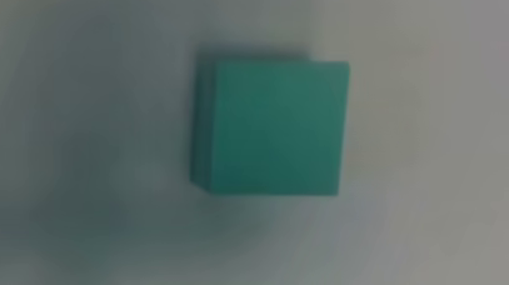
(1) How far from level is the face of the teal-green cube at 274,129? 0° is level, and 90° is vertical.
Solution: 10 degrees
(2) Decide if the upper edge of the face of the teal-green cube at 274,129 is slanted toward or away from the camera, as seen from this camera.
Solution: away from the camera
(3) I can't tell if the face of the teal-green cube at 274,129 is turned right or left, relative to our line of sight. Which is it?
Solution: right
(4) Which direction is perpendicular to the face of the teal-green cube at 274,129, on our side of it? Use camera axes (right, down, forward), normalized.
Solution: [0.18, -0.14, -0.97]
